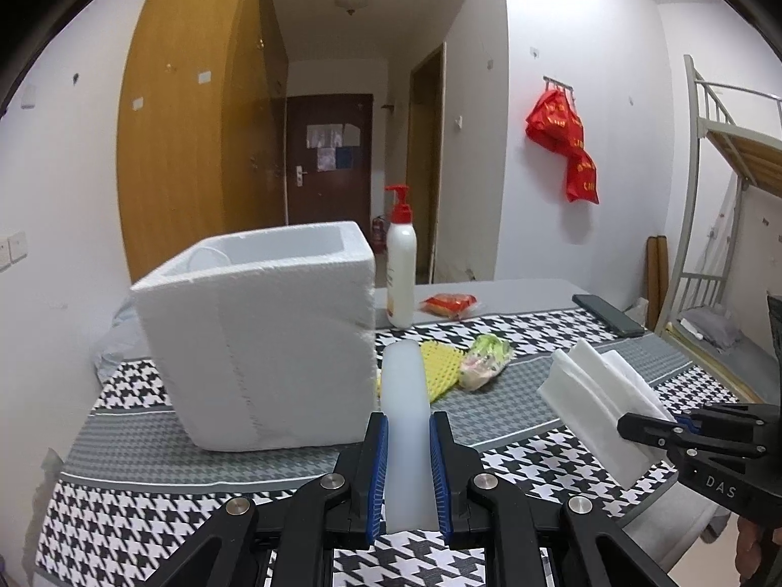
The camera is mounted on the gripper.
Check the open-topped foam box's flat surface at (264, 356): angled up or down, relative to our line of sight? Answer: Down.
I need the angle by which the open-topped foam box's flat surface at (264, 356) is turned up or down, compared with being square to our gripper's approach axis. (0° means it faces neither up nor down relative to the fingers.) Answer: 15° down.
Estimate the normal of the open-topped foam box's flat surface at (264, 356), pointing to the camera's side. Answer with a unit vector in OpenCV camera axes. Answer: [0.20, 0.36, -0.91]
